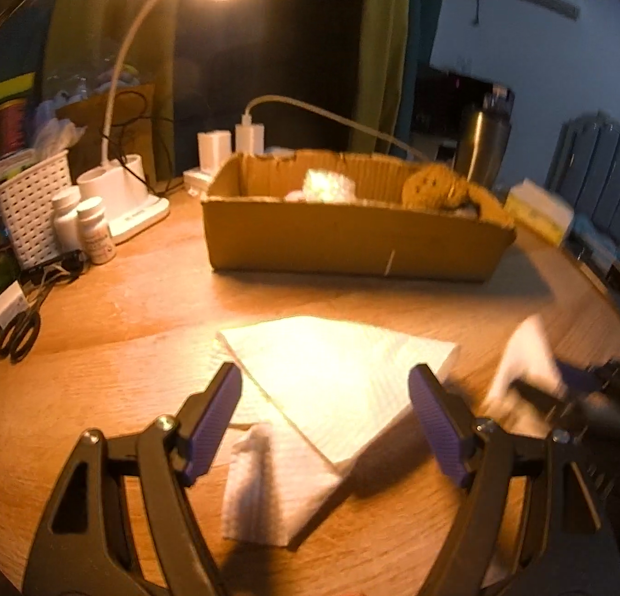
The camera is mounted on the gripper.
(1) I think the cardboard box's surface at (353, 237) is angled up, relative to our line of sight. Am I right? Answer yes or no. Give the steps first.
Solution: Normal (right, down, forward): (-0.01, 0.79, -0.61)
Result: no
